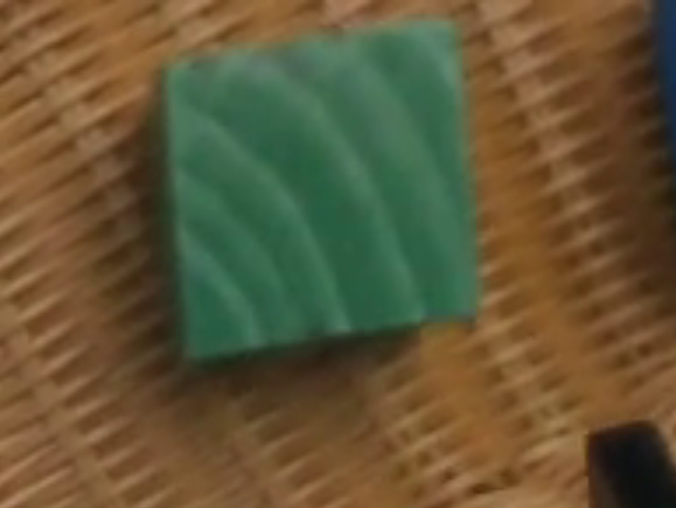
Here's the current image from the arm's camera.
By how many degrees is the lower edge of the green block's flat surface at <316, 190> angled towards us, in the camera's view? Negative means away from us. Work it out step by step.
Normal (right, down, forward): [0.14, -0.09, -0.99]
Result: 7
